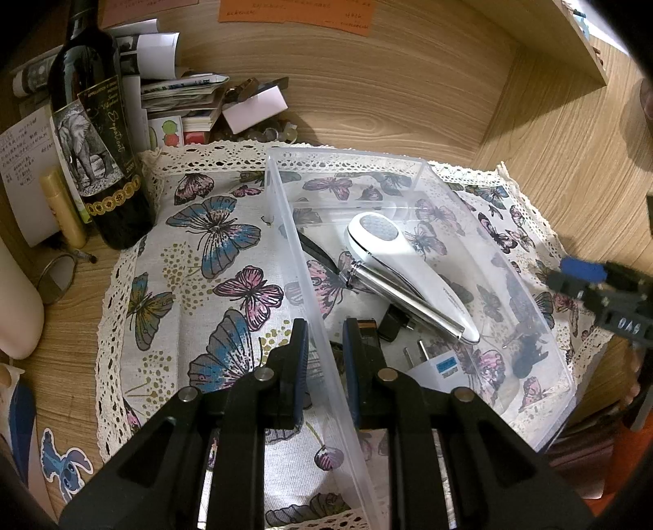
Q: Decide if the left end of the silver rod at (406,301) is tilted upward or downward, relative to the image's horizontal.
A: upward
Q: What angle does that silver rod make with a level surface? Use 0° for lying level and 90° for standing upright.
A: 2°
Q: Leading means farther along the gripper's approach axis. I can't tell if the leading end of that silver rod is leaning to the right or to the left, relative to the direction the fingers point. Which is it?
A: to the left
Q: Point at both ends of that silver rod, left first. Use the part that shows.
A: (350,266) and (462,336)
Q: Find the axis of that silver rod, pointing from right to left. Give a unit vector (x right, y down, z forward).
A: [-0.81, -0.51, 0.28]
